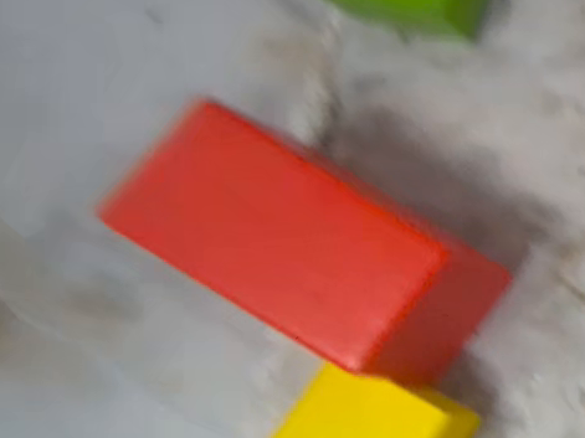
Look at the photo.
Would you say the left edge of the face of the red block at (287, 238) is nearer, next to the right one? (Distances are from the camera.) no
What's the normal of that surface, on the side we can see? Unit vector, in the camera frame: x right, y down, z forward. (-0.56, -0.22, -0.80)
